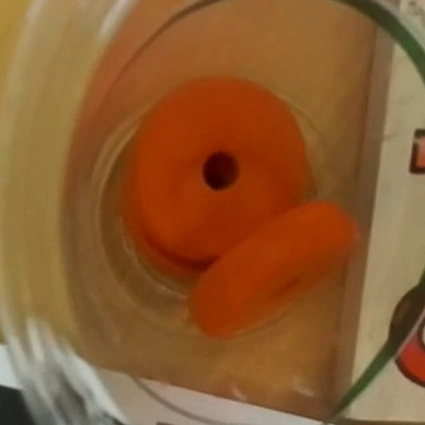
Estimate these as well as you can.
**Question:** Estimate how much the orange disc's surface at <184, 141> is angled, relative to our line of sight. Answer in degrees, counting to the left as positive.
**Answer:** -9

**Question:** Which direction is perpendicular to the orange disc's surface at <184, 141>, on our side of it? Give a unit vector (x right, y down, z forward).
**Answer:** (0.20, -0.01, -0.98)

